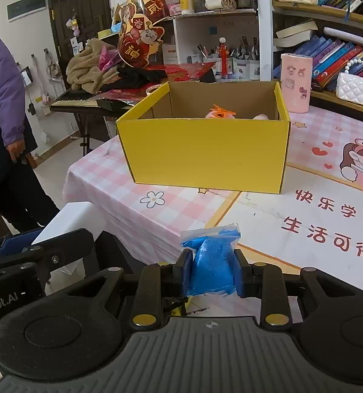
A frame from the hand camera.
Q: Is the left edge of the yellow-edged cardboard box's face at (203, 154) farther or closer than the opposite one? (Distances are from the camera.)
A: farther
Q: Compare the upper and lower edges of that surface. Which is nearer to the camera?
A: upper
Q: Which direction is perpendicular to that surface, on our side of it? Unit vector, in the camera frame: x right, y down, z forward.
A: x=-0.28, y=0.68, z=-0.68
